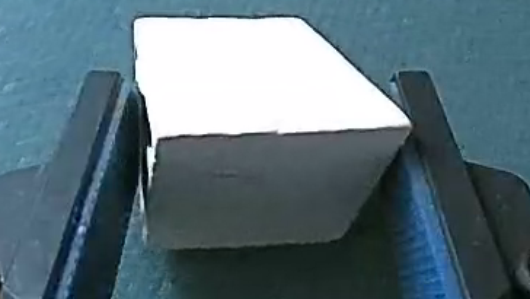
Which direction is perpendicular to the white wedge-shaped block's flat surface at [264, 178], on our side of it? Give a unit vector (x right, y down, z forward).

[0.04, 0.81, -0.58]

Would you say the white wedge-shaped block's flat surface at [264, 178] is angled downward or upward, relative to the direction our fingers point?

down

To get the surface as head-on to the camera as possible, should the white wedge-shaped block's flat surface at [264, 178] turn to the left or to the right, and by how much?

turn it left by 4 degrees

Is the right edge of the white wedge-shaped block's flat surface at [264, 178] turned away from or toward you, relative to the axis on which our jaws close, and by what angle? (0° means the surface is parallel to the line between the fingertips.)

away by 2 degrees

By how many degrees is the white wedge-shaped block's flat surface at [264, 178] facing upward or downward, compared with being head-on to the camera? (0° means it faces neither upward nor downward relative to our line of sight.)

down by 56 degrees

